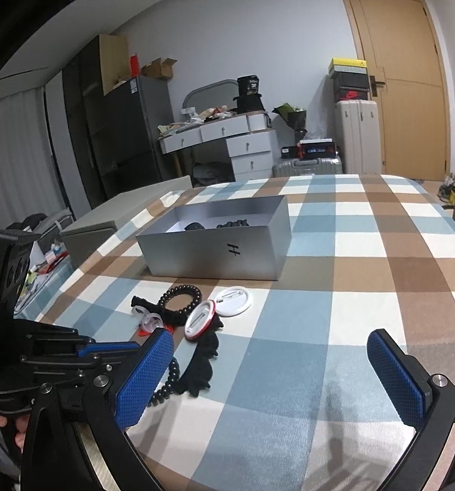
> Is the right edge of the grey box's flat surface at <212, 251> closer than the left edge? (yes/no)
yes
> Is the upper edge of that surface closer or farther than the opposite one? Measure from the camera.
closer
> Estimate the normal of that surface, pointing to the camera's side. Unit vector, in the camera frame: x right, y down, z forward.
[-0.38, 0.49, -0.78]
